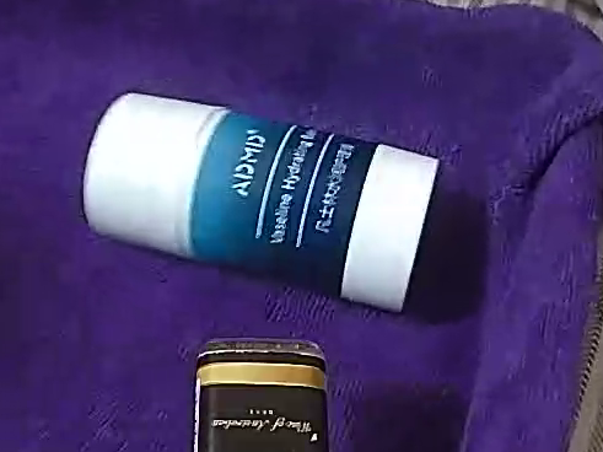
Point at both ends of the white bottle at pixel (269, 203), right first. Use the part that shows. (452, 258) and (86, 154)
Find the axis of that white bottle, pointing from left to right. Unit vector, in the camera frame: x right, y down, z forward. [0.95, 0.28, -0.17]
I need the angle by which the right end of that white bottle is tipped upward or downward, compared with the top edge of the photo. Downward by 16 degrees
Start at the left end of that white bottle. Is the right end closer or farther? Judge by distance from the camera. Closer
